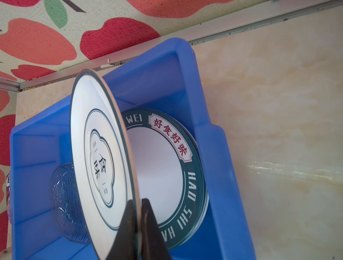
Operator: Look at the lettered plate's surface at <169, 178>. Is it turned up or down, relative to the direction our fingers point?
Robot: Up
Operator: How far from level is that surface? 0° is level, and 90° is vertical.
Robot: 2 degrees
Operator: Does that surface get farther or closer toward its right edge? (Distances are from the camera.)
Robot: Closer
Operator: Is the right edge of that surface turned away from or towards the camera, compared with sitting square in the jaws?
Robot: Towards
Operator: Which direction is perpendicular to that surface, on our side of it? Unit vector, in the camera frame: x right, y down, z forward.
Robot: [-0.33, -0.01, -0.94]
